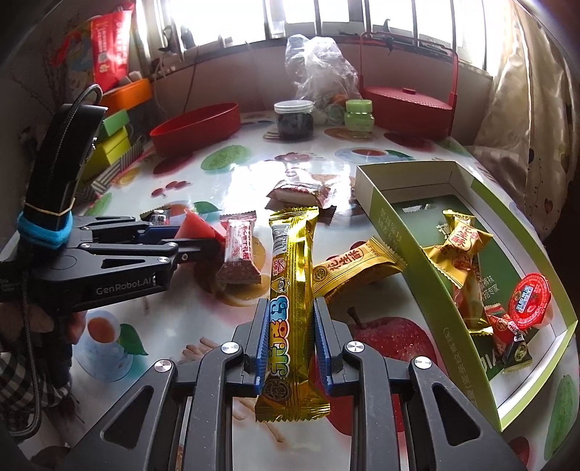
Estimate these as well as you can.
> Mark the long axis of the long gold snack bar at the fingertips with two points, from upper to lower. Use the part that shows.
[291, 206] and [290, 423]
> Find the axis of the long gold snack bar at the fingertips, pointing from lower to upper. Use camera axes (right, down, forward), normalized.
[0.00, -0.81, 0.59]
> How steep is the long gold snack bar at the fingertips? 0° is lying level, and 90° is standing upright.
8 degrees
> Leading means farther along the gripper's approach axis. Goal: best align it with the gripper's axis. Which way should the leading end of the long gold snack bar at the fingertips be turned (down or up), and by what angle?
Turn it down by 42 degrees
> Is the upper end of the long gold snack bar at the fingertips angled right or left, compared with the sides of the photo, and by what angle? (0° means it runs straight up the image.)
0 degrees
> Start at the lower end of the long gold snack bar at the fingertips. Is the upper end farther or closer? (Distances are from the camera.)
Farther
